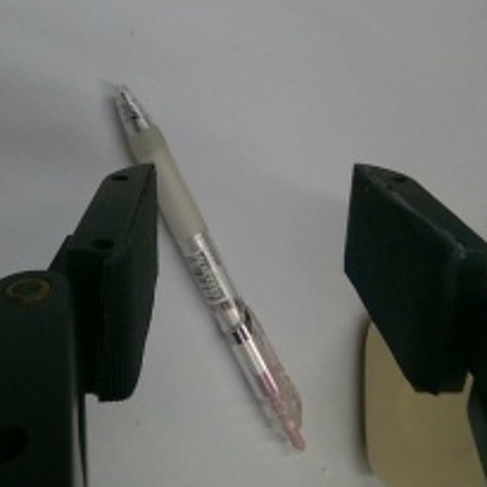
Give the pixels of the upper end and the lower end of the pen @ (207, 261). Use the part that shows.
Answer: (117, 85) and (303, 449)
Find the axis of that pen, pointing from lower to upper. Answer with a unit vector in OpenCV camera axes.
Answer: x=-0.42, y=-0.86, z=-0.29
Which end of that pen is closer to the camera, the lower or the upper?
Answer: The upper end
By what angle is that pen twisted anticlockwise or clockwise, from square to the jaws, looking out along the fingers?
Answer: 26 degrees anticlockwise
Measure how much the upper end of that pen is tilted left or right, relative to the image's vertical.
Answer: 27 degrees left
